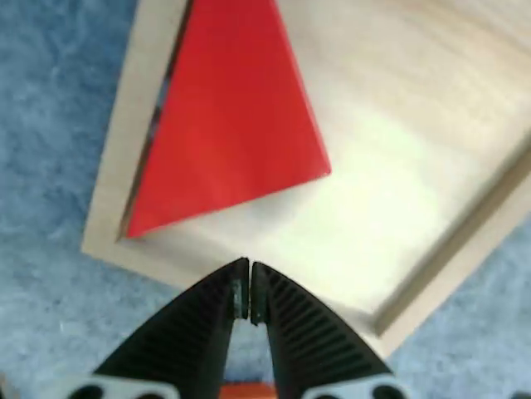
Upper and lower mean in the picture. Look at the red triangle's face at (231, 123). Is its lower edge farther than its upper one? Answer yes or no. Yes.
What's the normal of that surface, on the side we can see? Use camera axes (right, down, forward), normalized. x=-0.07, y=0.49, z=-0.87
